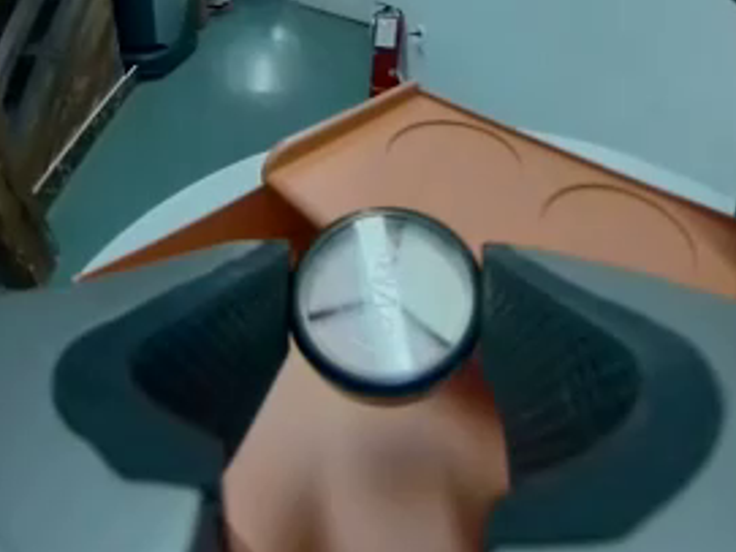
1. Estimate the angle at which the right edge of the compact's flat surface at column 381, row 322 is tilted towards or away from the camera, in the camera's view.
7° away from the camera
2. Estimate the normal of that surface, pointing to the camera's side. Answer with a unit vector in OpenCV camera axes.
[0.09, -0.12, -0.99]
